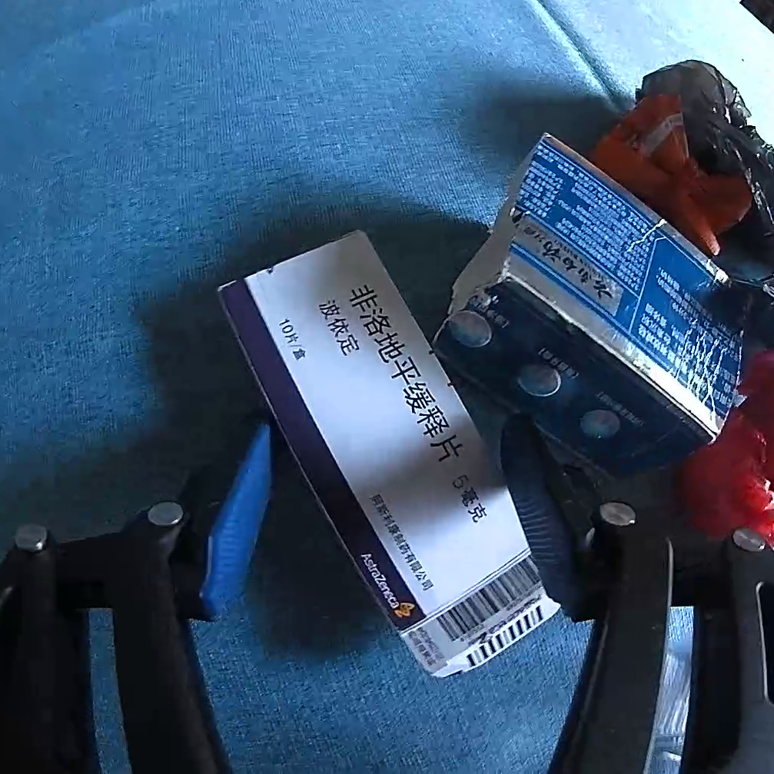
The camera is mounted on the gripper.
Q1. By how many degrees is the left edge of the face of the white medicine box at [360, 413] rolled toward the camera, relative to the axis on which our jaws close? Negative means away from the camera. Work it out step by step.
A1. Normal (right, down, forward): [0.14, -0.17, -0.98]
Line between the fingertips: [1.00, 0.00, 0.02]
Result: 7

